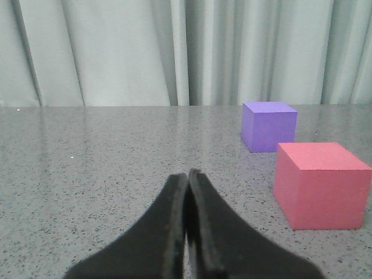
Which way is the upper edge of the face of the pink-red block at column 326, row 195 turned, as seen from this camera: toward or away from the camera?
Toward
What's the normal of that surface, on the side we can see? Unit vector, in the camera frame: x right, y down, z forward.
(-0.03, 0.36, -0.93)
